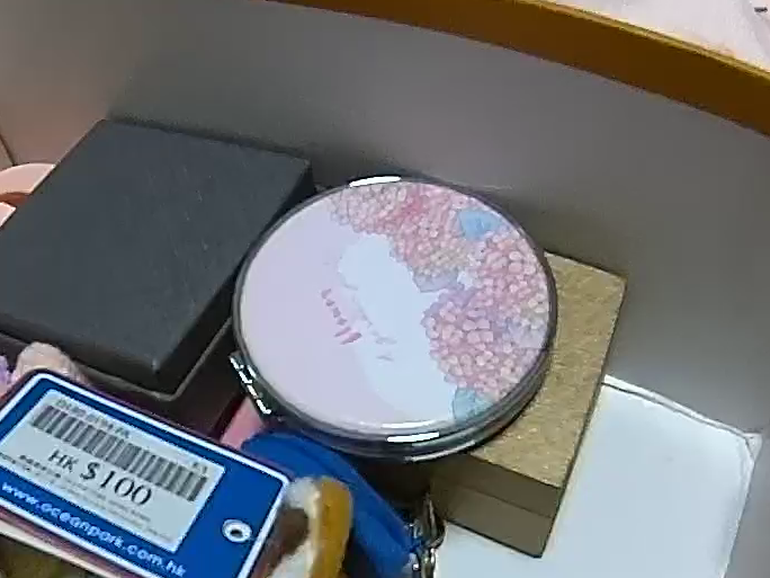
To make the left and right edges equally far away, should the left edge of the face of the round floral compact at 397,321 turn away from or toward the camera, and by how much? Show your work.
Normal (right, down, forward): (-0.05, -0.56, -0.83)
Result: Turn it toward the camera by 3 degrees
